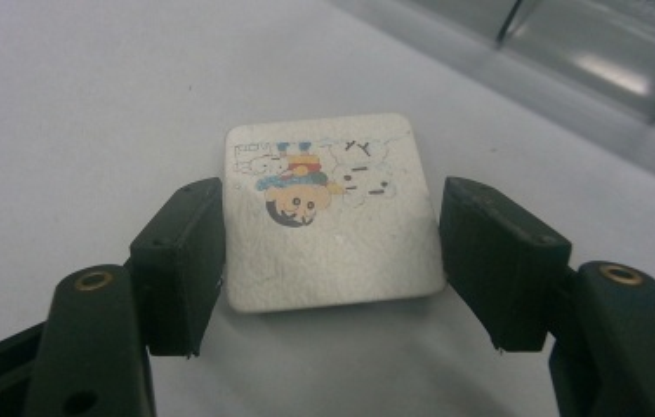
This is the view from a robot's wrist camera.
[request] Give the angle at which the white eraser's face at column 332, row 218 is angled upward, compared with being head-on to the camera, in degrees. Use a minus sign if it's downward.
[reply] 18
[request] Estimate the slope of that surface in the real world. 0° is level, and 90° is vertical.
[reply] 4 deg
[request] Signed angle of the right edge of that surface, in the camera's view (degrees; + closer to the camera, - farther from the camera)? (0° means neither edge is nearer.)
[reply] -2
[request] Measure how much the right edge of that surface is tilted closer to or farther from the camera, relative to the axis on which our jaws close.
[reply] 3 deg closer
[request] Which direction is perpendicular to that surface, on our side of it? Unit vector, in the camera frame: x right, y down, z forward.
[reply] (0.02, -0.34, -0.94)
